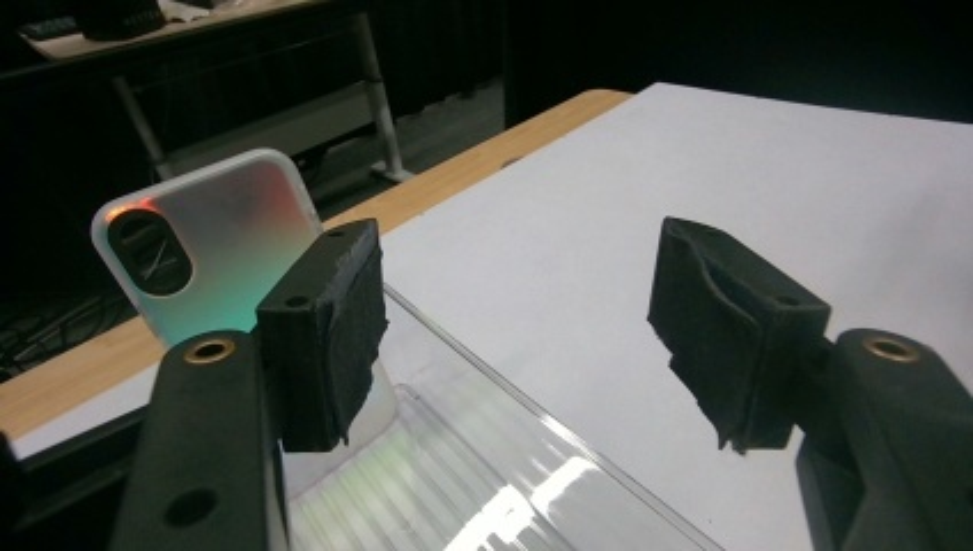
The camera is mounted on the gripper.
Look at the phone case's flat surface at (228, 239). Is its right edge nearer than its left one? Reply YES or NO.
NO
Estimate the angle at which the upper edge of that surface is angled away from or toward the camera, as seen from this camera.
toward by 10 degrees
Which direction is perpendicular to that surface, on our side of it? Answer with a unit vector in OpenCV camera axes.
(0.64, 0.22, -0.73)
